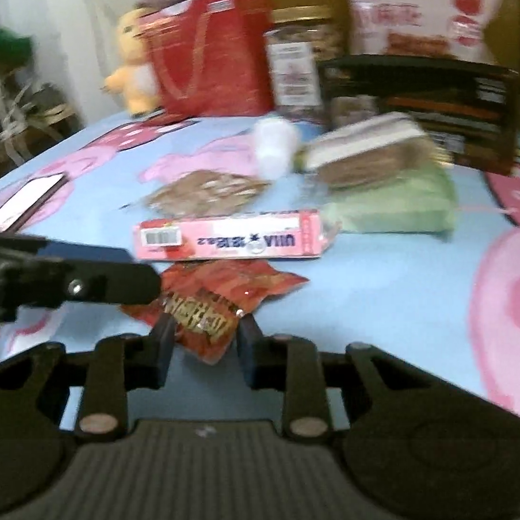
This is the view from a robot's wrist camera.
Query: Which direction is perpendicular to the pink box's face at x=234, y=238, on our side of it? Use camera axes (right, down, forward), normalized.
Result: (-0.18, 0.16, -0.97)
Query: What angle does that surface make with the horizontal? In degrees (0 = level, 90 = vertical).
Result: 61°
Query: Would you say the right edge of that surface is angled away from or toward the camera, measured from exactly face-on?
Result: toward
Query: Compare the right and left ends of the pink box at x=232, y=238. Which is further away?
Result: left
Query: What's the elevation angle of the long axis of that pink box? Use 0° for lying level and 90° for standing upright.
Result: 0°
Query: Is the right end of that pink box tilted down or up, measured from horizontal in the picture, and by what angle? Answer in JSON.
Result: {"direction": "up", "degrees": 3}
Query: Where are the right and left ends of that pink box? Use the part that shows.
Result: x=330, y=233 and x=134, y=242
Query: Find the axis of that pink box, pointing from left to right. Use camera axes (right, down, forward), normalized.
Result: (0.98, -0.03, -0.19)
